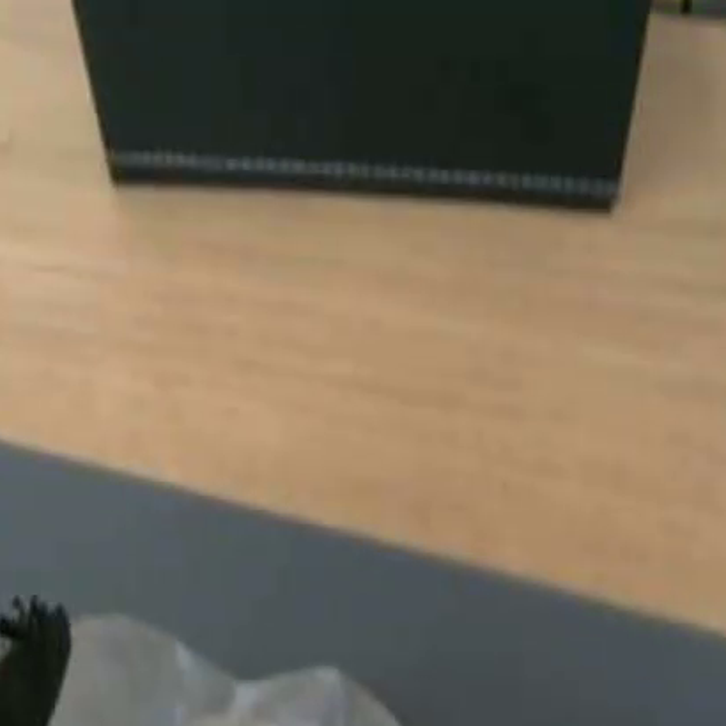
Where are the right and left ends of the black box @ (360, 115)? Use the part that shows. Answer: (636, 126) and (83, 107)
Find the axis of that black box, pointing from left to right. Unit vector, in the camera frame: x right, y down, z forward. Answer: x=0.99, y=0.05, z=-0.11
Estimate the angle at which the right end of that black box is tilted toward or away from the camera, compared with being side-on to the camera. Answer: toward the camera by 8°
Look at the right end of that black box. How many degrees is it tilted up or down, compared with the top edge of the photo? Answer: down by 2°
